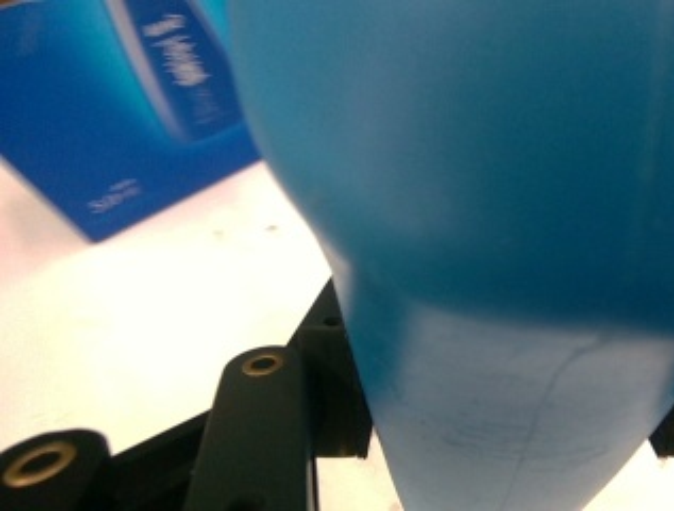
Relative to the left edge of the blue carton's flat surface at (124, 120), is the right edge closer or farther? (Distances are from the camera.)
farther
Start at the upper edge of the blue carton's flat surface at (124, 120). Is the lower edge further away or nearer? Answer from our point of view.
further away
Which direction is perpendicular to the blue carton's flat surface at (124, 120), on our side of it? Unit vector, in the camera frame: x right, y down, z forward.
[0.51, 0.64, -0.58]
